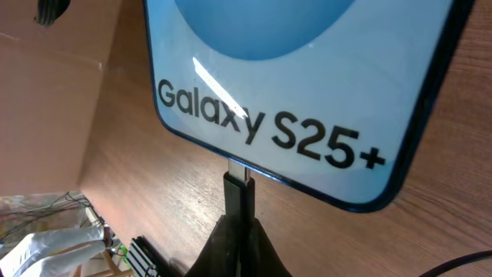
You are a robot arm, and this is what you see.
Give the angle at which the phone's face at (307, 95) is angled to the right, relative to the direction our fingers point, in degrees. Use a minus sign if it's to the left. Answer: -37
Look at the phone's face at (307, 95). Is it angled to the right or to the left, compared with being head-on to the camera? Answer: To the left.
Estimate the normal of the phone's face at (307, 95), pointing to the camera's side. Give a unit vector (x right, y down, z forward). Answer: [-0.60, 0.26, -0.76]
